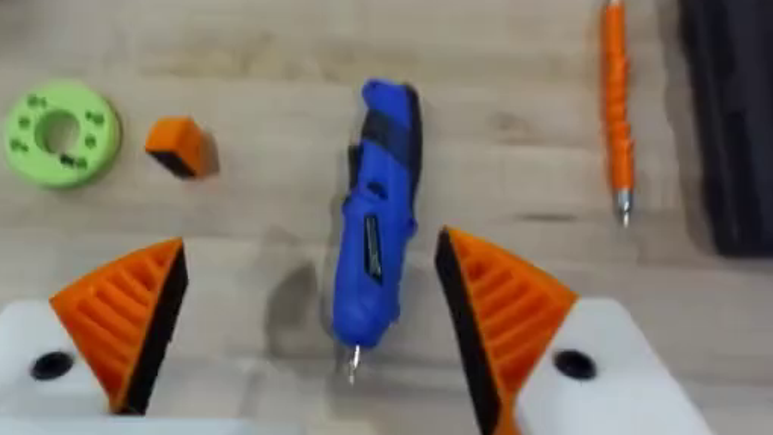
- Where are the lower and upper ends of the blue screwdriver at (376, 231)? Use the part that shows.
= (354, 381) and (398, 81)
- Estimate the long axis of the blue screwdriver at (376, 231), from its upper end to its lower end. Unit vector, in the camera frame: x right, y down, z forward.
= [-0.14, 0.96, -0.23]
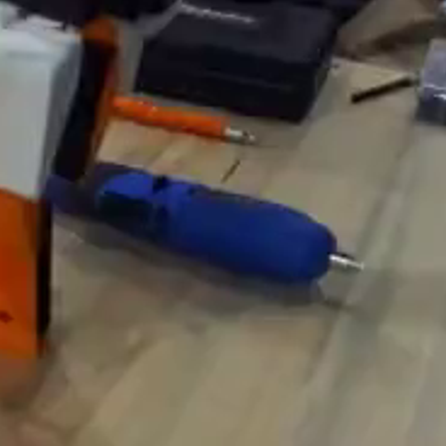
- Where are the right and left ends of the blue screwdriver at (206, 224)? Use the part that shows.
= (358, 273) and (54, 175)
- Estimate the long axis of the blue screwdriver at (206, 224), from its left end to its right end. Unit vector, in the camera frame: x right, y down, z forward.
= [0.90, 0.29, -0.33]
